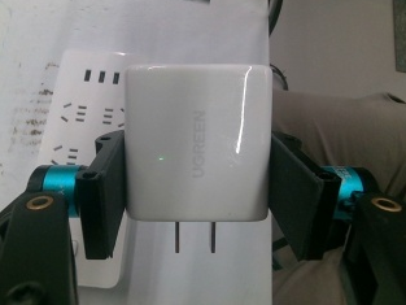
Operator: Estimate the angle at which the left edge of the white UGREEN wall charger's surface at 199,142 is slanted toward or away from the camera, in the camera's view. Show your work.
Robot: Normal (right, down, forward): x=0.10, y=0.15, z=-0.98
Result: 5° toward the camera
